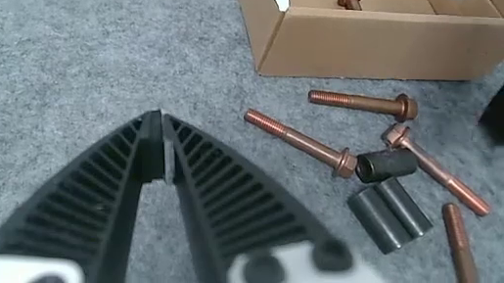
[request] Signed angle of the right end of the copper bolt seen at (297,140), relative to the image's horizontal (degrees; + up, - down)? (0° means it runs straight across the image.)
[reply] -27
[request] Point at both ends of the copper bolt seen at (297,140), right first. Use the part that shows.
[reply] (354,169) and (245,113)
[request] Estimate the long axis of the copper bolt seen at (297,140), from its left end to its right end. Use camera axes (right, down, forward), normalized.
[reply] x=0.89, y=0.46, z=-0.06
